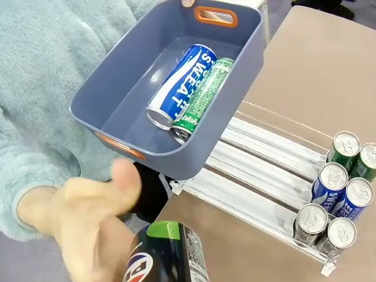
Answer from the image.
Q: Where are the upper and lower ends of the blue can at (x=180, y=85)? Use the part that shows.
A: (x=207, y=46) and (x=154, y=124)
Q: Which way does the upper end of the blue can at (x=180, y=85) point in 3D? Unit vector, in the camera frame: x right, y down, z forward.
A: [0.49, -0.81, 0.31]
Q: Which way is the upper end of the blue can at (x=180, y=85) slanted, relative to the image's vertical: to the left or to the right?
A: right
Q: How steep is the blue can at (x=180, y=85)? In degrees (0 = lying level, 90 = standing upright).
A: 3 deg
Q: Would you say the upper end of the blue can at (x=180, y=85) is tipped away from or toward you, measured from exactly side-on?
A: away
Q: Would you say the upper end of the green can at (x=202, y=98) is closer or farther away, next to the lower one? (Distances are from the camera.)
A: farther away
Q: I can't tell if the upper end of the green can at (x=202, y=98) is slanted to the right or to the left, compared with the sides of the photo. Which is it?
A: right
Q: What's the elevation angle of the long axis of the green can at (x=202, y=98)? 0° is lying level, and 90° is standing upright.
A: 1 deg
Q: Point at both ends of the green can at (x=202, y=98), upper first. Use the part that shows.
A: (x=229, y=57) and (x=175, y=140)
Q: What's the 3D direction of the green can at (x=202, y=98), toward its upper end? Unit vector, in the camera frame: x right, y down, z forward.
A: [0.49, -0.80, 0.34]
